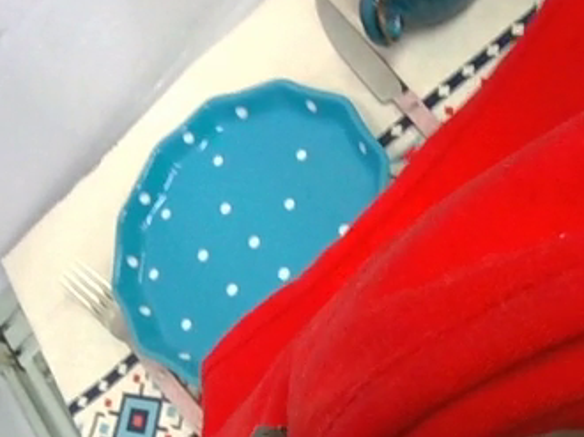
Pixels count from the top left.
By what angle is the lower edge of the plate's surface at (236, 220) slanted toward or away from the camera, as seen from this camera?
26° toward.
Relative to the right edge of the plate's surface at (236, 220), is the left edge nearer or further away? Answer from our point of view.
Further away.
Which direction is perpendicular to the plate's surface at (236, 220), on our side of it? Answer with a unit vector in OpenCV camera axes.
(-0.46, -0.38, -0.81)
